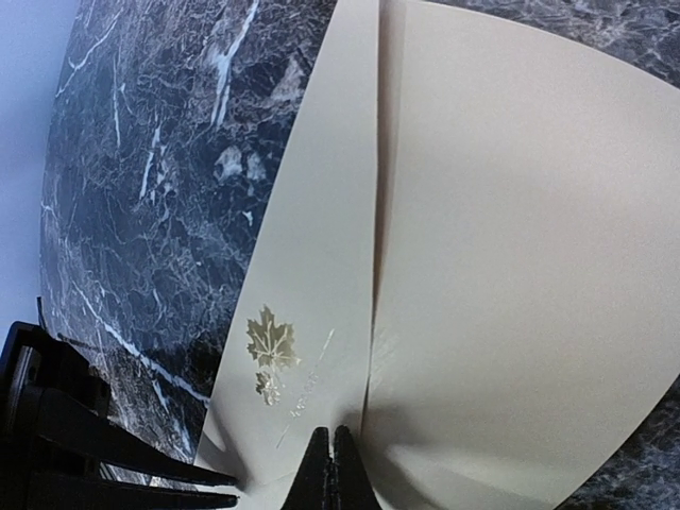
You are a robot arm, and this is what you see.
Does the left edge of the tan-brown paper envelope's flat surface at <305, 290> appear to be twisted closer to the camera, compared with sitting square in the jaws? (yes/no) No.
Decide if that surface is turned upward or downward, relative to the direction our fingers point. Up.
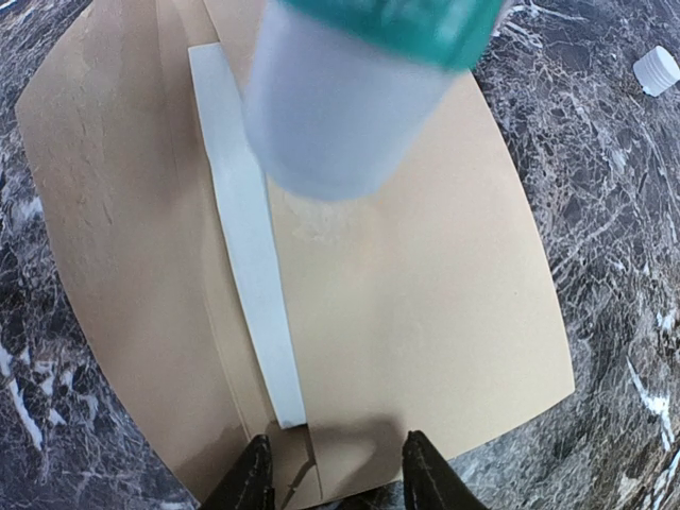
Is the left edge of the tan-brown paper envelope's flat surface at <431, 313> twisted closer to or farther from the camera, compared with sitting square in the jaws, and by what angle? Closer by 7°.
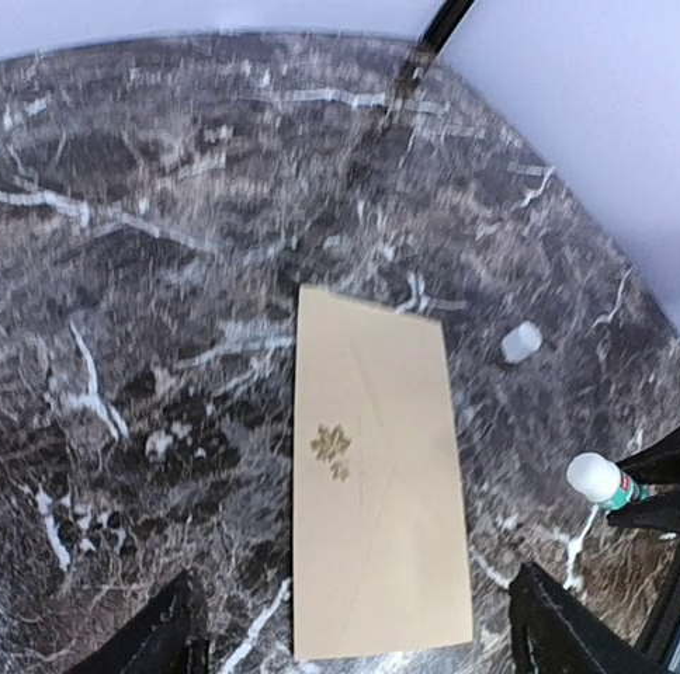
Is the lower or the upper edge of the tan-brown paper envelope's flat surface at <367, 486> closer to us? Lower.
